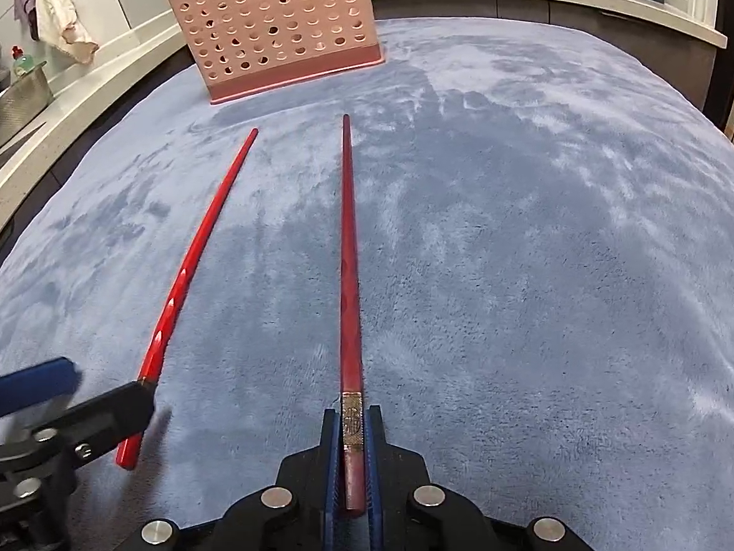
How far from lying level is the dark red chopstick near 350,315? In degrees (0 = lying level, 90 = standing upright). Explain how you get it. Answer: Ends: upper 346,114; lower 354,515
Axis, lower to upper (right, down, forward): [-0.04, -0.74, 0.67]
Up: [-0.18, -0.64, -0.75]
Result: 2°
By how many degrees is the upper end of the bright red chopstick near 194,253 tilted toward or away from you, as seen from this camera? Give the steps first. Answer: Ends: upper 256,129; lower 146,383
Axis, lower to upper (right, down, forward): [0.06, -0.76, 0.64]
Result: Away by 43°
